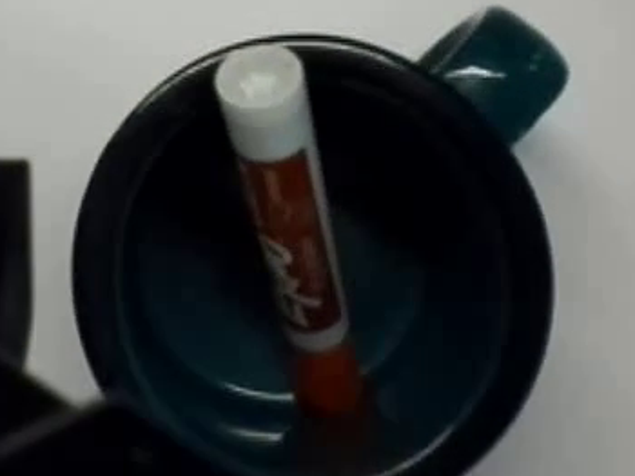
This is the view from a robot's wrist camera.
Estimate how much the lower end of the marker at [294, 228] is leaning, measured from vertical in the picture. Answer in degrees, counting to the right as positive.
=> 12
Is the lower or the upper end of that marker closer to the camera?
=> upper
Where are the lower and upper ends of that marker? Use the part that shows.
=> [335, 418] and [254, 45]
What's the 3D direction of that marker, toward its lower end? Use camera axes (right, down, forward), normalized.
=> (0.12, 0.64, 0.76)
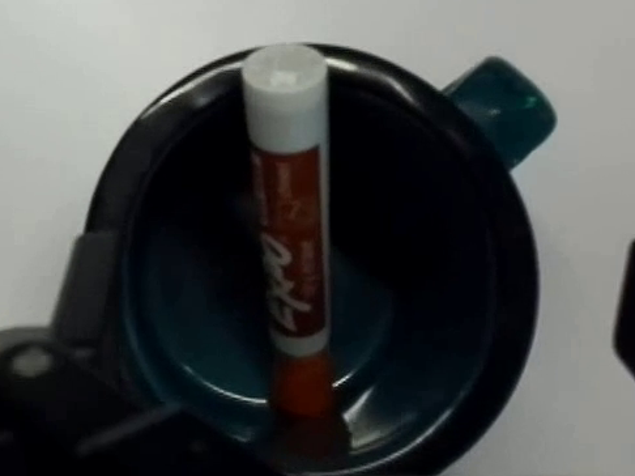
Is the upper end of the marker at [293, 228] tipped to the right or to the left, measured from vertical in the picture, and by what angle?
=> left by 3°
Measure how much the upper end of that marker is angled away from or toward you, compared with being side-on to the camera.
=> toward by 44°
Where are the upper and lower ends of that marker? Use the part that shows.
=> [282, 44] and [304, 417]
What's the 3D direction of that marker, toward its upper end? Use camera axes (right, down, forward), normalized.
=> (-0.02, -0.74, -0.68)
